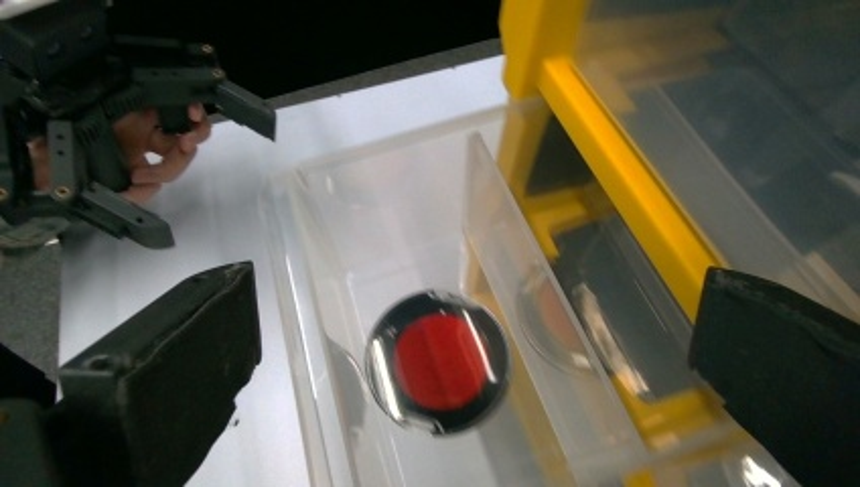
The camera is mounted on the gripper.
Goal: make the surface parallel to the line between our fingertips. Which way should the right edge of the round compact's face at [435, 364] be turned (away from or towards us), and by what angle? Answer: turn it 4 deg away from us
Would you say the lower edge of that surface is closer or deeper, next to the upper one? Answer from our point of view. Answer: closer
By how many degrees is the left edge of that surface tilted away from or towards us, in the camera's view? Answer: 3 deg away
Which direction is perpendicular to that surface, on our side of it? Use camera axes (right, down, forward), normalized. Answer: [-0.06, -0.45, -0.89]
